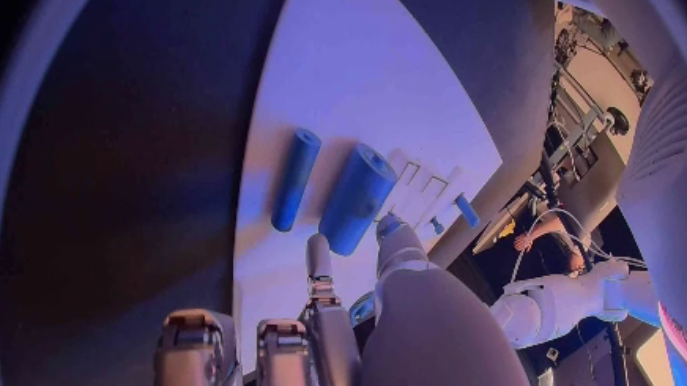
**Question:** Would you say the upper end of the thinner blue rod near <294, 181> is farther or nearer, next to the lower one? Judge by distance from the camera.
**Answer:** Nearer

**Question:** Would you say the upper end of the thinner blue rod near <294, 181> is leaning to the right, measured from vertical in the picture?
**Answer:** Yes

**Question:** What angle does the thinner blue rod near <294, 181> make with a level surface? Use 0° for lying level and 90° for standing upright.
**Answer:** 0 degrees

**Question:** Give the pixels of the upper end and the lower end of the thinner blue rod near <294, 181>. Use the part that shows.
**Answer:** <310, 132> and <279, 230>

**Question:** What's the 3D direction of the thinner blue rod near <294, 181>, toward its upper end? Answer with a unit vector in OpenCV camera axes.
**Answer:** [0.45, -0.77, -0.45]

